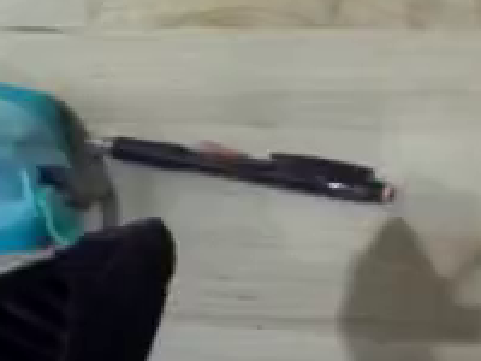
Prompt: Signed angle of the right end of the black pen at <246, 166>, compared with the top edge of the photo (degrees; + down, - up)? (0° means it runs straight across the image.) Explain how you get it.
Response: Ends: right <394, 188>; left <92, 143>
Result: 8

